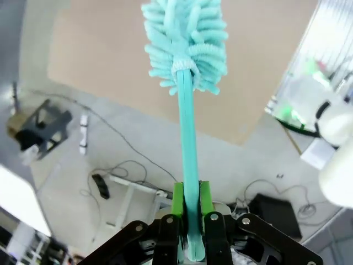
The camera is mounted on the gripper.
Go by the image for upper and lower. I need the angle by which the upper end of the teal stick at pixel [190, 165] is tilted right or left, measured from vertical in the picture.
left by 3°

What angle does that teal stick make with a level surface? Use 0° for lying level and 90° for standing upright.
34°

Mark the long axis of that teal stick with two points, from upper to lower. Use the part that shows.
[184, 69] and [195, 261]

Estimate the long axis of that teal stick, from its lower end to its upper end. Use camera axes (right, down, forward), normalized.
(-0.06, -1.00, 0.08)

